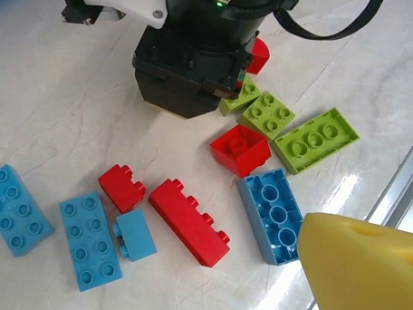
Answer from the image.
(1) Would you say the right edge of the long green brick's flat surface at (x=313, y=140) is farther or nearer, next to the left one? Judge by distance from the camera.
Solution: farther
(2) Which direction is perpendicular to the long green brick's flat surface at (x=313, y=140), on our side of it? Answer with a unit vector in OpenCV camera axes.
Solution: [0.18, -0.26, -0.95]
